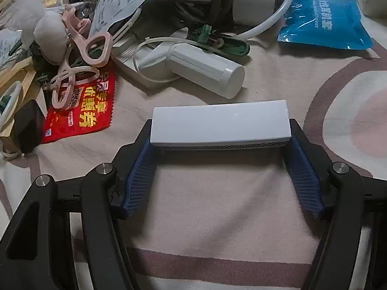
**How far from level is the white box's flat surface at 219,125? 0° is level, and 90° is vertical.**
6 degrees.

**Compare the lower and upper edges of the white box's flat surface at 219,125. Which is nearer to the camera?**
Lower.

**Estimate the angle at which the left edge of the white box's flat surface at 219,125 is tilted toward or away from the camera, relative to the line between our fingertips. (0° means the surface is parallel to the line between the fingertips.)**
4 degrees away.

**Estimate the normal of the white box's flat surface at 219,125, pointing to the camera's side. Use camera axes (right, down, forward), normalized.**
(-0.16, -0.32, -0.93)

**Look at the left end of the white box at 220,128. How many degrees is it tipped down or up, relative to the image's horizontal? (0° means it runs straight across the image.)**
4 degrees down.

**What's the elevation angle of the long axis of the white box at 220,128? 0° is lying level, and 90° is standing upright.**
4 degrees.

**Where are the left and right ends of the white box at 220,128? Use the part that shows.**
149,130 and 290,121

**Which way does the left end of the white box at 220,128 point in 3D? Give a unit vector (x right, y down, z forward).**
(-0.99, 0.04, 0.14)

